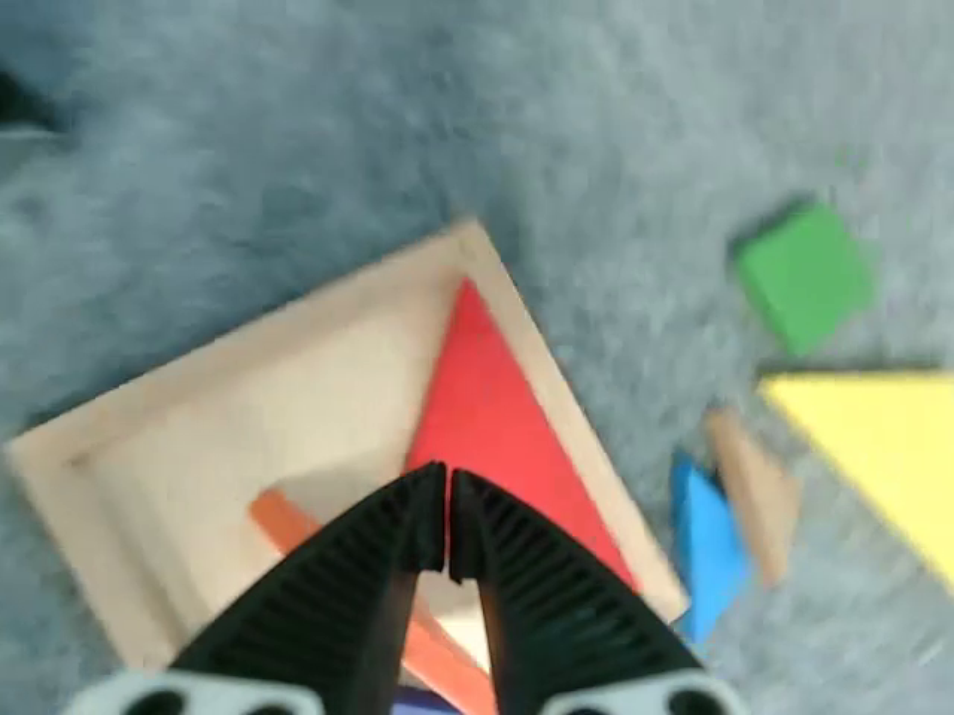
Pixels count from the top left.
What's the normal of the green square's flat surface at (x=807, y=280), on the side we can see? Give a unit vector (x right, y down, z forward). [0.21, -0.08, -0.97]
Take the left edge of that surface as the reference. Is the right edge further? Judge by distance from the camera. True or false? true
